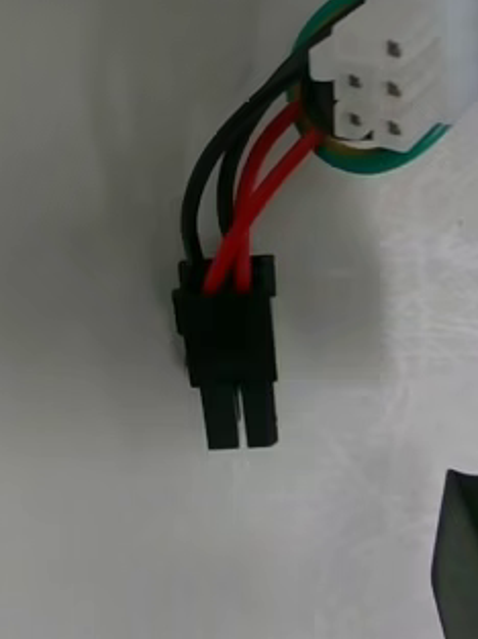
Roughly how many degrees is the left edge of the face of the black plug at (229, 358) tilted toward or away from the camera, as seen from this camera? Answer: Toward the camera by 1°.
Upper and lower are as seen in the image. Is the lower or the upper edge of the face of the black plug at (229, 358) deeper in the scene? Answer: The lower edge.
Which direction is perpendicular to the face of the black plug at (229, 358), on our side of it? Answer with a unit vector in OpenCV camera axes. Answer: x=0.03, y=0.48, z=-0.88
